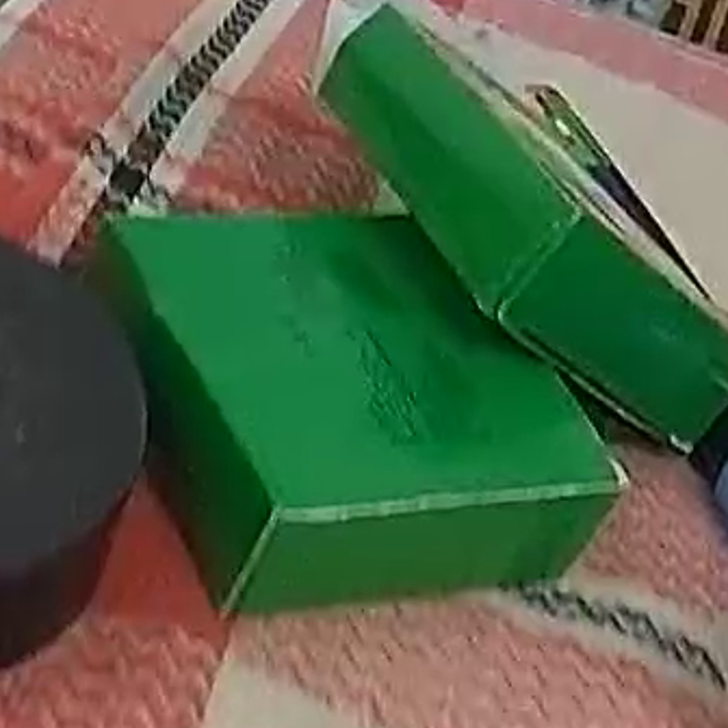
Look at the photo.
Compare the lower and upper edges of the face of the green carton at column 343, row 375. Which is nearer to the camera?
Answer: Lower
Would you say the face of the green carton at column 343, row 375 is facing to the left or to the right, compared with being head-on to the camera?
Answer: Right
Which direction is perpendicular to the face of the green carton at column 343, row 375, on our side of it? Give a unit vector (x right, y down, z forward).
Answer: [0.34, -0.74, -0.58]
